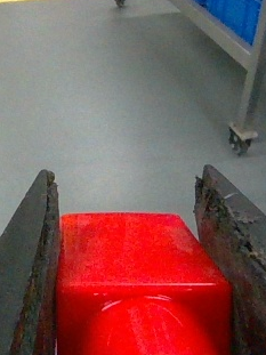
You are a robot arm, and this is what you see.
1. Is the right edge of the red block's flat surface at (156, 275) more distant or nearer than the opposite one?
More distant
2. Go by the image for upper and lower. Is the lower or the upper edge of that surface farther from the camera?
Upper
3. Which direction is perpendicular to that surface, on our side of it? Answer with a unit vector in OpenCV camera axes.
[0.10, -0.85, -0.52]
